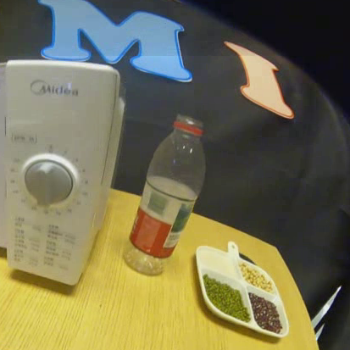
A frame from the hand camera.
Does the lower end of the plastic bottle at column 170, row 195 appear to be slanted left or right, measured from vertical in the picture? Left.
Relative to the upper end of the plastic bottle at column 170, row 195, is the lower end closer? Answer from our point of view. No.
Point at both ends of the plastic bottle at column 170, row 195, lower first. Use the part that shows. column 139, row 271 and column 190, row 118
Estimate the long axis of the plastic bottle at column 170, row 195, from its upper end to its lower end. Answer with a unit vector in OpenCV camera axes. (-0.32, 0.94, 0.12)
